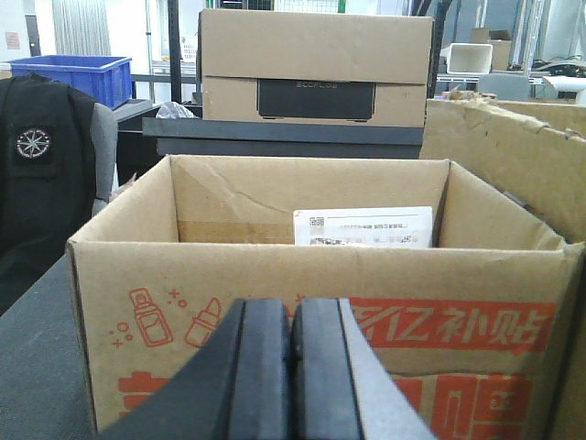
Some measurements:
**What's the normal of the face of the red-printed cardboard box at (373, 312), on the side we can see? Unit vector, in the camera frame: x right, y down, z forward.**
(0.04, 0.34, -0.94)

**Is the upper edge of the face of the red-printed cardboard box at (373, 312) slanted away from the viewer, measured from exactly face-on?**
no

